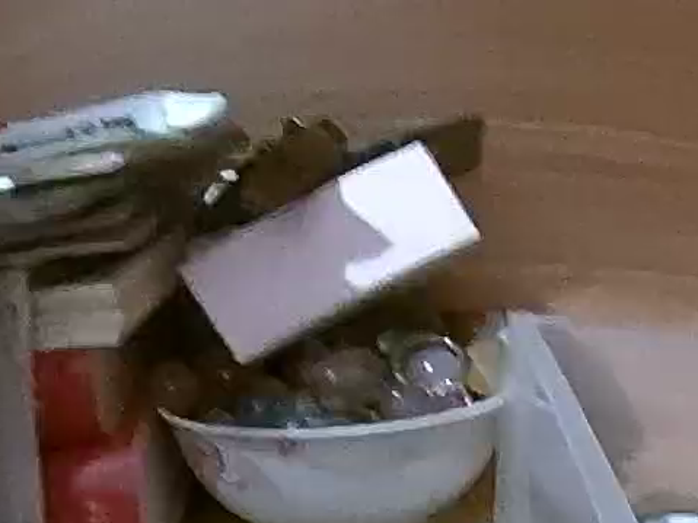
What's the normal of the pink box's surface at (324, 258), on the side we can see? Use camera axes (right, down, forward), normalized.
x=0.05, y=-0.11, z=-0.99
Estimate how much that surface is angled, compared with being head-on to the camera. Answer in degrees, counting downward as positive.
-7
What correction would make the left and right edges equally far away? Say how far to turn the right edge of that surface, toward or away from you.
turn it 2 degrees toward me
